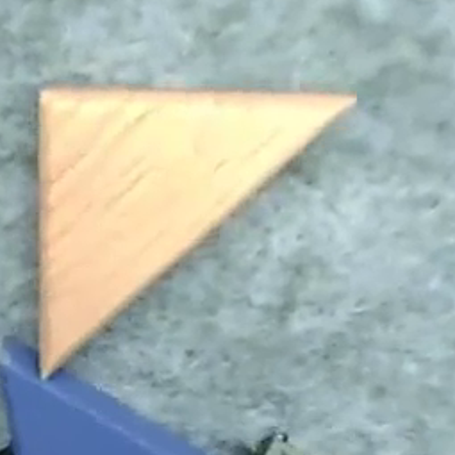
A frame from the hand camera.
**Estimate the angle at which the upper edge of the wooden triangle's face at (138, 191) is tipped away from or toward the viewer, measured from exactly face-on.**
16° toward

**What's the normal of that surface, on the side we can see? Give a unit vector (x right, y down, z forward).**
(0.14, 0.31, -0.94)

